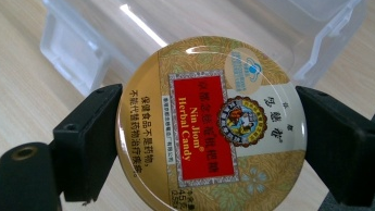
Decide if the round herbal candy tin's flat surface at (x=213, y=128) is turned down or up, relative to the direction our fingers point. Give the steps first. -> Normal (right, down, forward): (0.02, -0.10, -0.99)
Fingers: (-0.02, -0.41, 0.91)
Result: up
